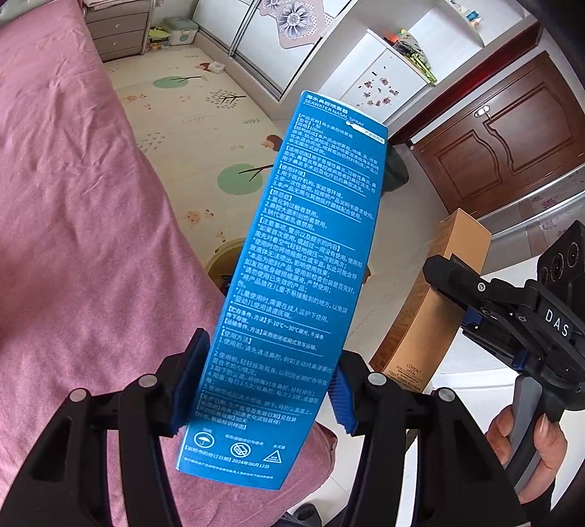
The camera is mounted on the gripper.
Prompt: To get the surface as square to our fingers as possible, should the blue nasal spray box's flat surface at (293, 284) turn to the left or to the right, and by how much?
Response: Turn it 5 degrees left

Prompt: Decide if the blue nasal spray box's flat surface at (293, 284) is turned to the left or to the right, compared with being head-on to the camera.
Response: Right

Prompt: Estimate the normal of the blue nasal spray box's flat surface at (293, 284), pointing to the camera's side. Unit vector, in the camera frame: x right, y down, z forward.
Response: [0.22, -0.12, -0.97]

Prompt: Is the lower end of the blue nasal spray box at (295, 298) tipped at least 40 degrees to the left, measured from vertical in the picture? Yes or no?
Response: No

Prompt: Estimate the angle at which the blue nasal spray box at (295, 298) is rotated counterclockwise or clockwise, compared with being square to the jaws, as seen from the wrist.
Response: 18 degrees CW

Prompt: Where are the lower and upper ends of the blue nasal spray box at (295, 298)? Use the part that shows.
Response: (227, 490) and (344, 99)

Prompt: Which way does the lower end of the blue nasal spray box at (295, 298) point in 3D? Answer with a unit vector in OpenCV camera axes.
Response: [-0.28, 0.95, -0.17]

